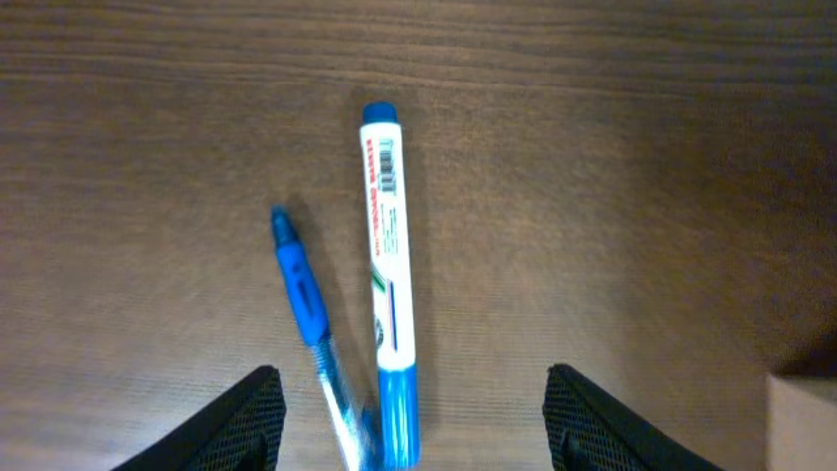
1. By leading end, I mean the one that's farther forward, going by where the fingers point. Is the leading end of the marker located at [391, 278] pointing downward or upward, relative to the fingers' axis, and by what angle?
64 degrees up.
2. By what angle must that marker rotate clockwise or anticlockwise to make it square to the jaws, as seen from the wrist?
Turn it 4 degrees clockwise.
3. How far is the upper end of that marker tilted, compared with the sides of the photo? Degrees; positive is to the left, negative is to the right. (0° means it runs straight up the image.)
3
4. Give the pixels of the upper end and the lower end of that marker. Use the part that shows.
[380, 102] and [402, 467]
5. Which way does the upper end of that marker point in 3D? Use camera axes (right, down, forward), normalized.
[-0.06, -1.00, 0.00]
